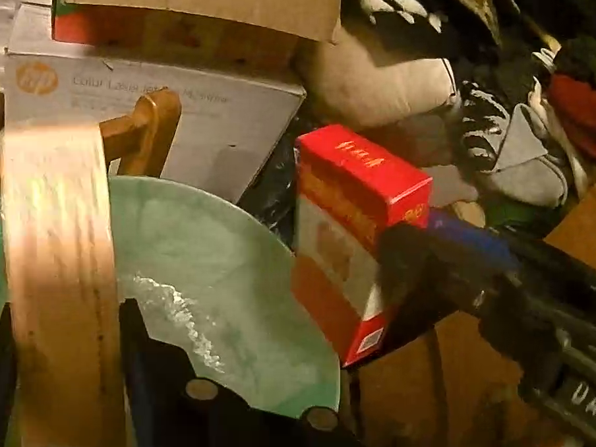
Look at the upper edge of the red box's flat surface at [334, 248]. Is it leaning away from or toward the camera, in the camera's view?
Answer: Toward
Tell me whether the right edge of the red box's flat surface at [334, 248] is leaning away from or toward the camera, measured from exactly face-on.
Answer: Toward
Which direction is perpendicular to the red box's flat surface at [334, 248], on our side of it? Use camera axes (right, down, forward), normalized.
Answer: [-0.82, 0.30, -0.49]
